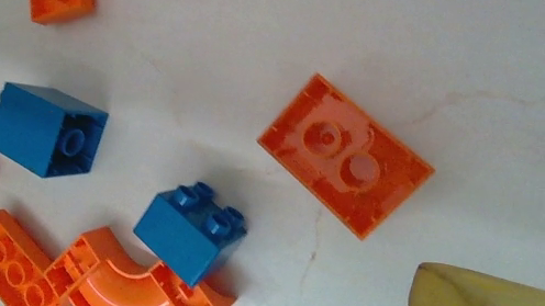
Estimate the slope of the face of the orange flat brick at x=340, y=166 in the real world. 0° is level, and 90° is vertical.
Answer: 3 degrees
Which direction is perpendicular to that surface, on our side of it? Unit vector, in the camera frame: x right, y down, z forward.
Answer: [-0.23, -0.02, -0.97]
